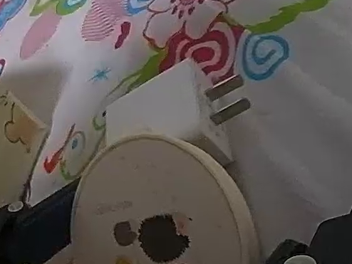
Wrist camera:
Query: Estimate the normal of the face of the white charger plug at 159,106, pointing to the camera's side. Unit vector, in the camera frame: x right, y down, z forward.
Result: (-0.55, -0.50, -0.67)
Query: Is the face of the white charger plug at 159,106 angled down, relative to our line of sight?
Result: no
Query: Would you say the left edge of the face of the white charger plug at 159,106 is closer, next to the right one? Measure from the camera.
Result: no
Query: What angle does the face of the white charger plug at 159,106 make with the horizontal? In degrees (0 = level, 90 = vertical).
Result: 0 degrees
